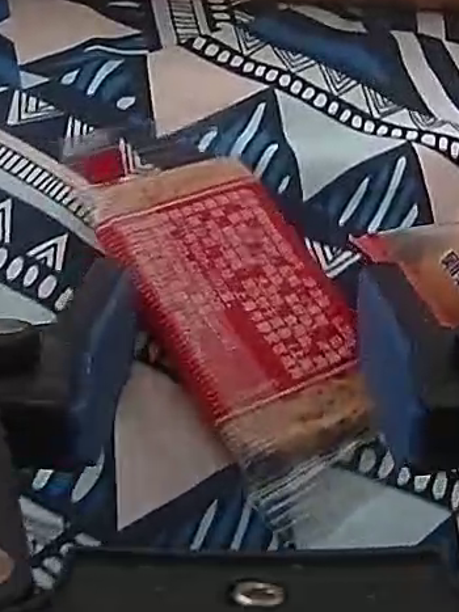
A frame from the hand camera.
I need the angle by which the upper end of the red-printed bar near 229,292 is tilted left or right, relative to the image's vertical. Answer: 31° left.
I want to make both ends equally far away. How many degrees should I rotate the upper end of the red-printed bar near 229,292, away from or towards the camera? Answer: Turn it 30° towards the camera.
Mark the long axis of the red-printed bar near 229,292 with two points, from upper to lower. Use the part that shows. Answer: 132,127 and 330,453
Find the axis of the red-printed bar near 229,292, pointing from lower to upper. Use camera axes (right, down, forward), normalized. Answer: [-0.45, -0.76, 0.46]
